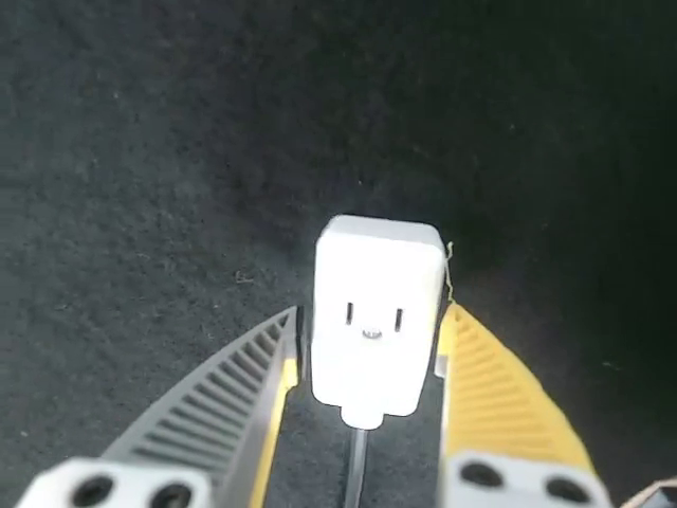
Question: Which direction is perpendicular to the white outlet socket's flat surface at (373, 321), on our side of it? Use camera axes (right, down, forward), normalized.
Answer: (-0.10, 0.37, -0.93)

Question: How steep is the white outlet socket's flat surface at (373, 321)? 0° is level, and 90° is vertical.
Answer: 4°.

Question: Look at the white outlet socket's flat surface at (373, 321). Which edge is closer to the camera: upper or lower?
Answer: Upper.

